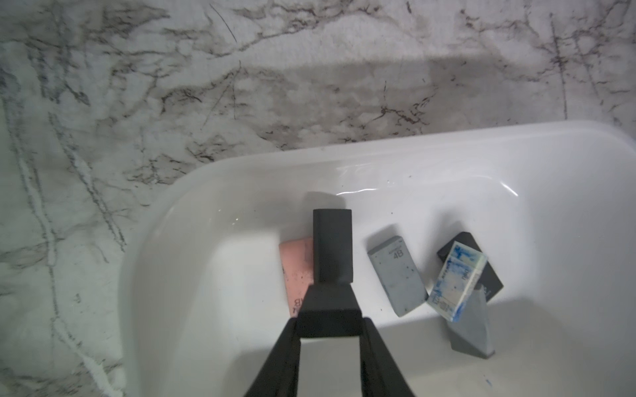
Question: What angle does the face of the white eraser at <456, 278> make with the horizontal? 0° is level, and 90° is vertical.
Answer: 53°

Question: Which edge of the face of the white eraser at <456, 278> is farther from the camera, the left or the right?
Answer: the left edge

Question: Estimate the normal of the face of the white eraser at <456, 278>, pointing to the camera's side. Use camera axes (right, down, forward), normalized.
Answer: [-0.66, -0.37, -0.65]

